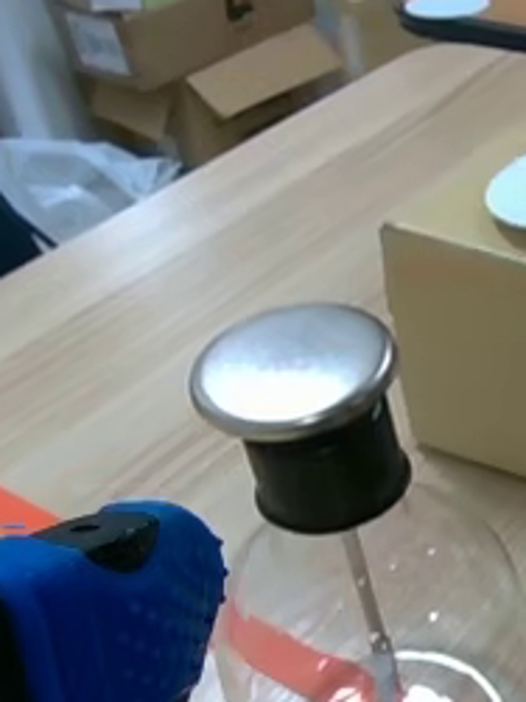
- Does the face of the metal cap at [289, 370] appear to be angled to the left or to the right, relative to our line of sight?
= to the left
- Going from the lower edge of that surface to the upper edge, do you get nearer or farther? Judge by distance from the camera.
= farther
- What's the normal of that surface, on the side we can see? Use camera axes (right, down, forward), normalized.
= (-0.24, -0.73, -0.64)
